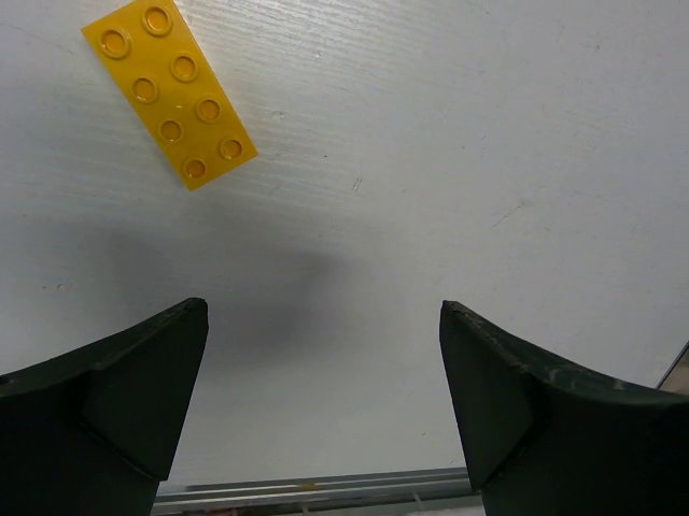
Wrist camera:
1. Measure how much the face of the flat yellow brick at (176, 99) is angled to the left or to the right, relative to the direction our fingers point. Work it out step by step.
Normal (right, down, forward): [0.27, 0.42, -0.87]
Fingers: [0.00, -0.77, 0.64]
Result: To the right by 17°.
